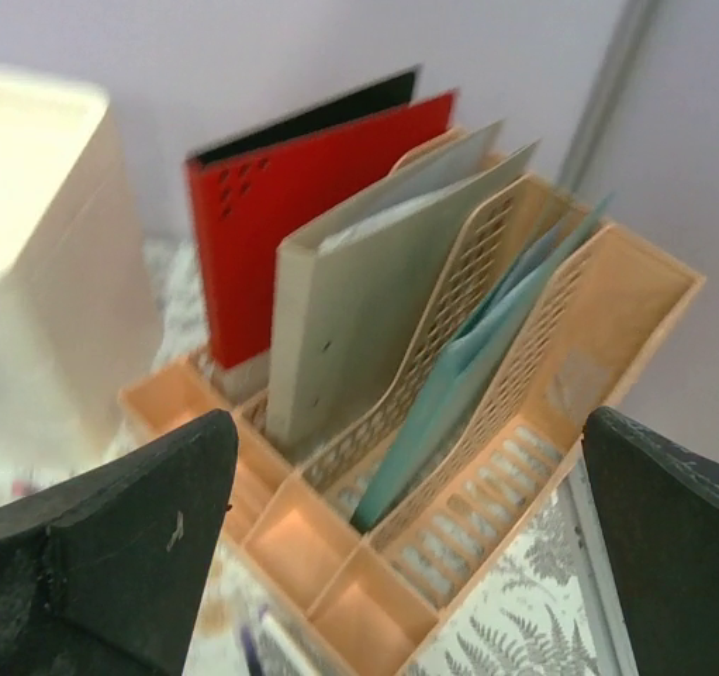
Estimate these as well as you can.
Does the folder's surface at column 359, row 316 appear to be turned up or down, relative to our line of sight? Down
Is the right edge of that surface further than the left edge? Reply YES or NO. YES
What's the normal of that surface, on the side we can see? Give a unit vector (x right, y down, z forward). (0.64, 0.65, -0.40)
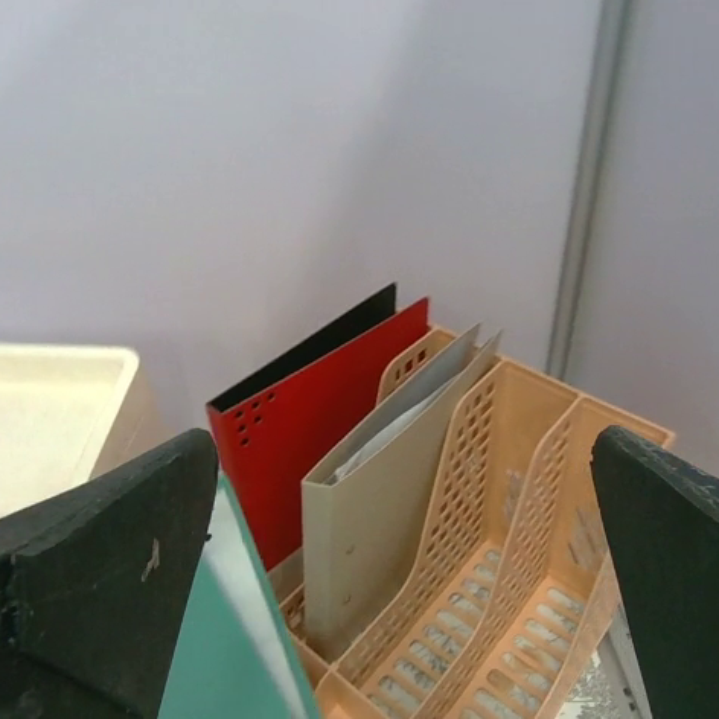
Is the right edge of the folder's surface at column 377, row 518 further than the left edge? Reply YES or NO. YES
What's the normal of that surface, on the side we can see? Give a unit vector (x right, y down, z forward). (0.71, 0.45, -0.54)
